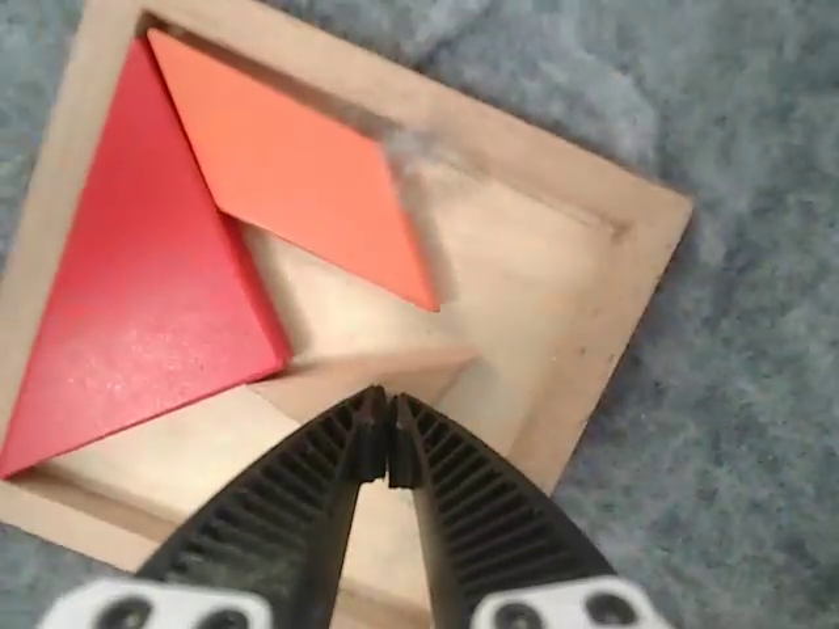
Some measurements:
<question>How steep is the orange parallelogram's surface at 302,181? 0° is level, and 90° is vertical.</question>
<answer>3°.</answer>
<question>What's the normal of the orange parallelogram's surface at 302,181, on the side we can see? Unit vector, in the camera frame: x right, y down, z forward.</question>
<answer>[-0.06, 0.20, -0.98]</answer>
